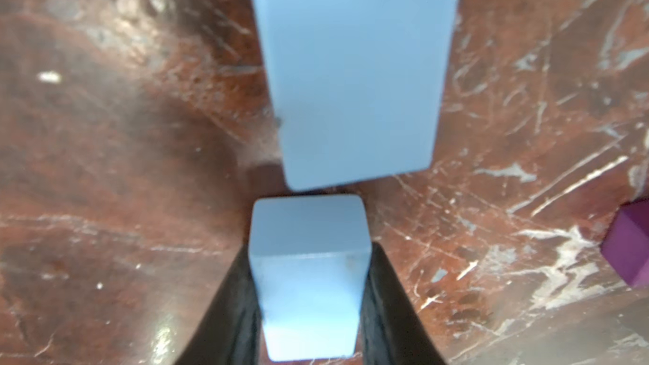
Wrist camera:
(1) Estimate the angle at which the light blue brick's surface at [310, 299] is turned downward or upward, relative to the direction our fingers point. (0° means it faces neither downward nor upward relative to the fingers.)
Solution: Down by 7°
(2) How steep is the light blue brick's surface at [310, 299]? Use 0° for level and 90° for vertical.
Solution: 4°
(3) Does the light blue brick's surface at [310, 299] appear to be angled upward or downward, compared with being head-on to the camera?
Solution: Down
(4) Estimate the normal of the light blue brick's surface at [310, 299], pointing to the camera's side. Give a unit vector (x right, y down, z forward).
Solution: x=0.08, y=0.77, z=-0.63
